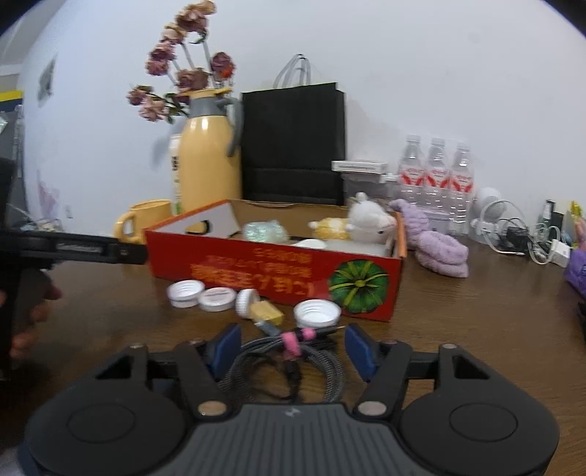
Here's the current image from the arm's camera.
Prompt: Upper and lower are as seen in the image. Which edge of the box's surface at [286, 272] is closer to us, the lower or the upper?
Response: Upper.

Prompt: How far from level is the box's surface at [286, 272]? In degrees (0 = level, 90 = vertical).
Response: 87 degrees.

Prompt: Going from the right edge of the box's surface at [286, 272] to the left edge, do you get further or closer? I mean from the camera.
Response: Further.

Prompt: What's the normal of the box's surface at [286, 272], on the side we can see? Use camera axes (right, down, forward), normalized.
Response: x=-0.33, y=0.33, z=-0.88

